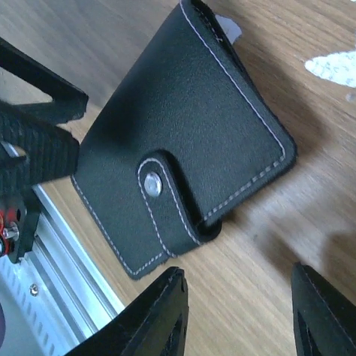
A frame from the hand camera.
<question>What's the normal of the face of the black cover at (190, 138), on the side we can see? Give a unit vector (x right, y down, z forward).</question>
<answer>[-0.67, 0.15, -0.73]</answer>
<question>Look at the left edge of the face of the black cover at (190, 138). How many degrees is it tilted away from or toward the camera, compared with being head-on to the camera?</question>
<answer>away from the camera by 40 degrees</answer>
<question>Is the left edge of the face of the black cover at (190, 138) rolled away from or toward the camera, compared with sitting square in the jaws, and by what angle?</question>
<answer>away from the camera by 30 degrees</answer>
